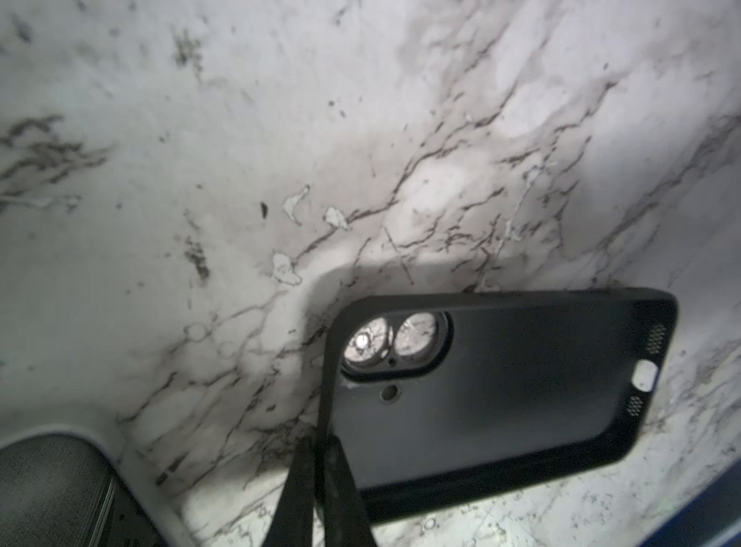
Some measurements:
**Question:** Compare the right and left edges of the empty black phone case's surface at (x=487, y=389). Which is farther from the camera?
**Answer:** Right

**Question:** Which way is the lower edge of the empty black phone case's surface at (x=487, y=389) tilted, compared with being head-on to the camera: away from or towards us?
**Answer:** Away

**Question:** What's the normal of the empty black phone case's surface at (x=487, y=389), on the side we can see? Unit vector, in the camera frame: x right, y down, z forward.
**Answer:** (0.42, 0.25, -0.87)

